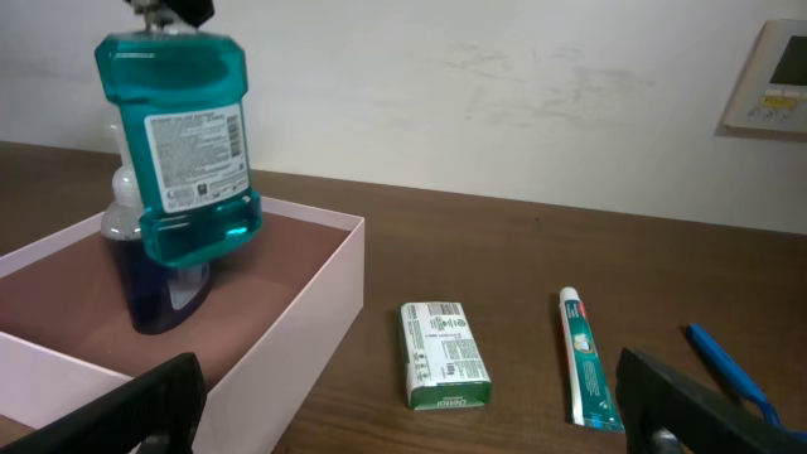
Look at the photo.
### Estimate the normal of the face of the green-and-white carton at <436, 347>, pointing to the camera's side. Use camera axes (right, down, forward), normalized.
(0.03, -0.87, -0.49)

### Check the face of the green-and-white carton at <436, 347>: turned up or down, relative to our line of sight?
Up.

